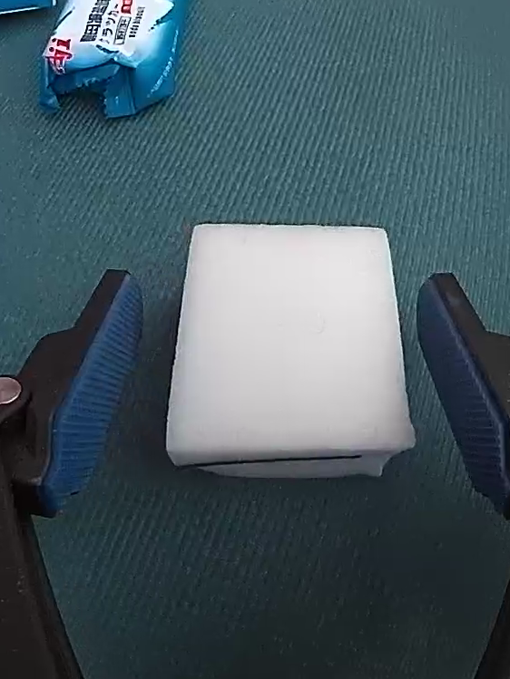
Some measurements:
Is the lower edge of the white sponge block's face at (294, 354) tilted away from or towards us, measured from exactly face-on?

towards us

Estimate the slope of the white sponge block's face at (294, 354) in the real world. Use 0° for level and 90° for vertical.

3°

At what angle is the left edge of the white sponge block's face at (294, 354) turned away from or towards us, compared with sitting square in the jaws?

0°

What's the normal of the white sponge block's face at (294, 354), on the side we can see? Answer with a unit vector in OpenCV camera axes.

(-0.03, -0.37, -0.93)

